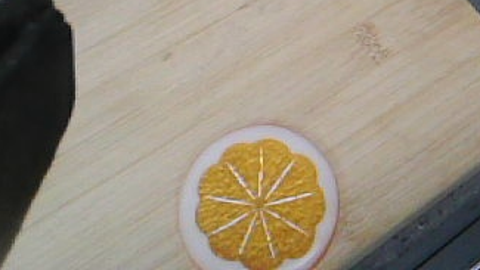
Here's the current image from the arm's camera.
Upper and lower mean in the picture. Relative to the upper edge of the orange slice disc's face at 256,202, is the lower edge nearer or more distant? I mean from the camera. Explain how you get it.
Normal (right, down, forward): (-0.10, -0.35, -0.93)
Result: nearer
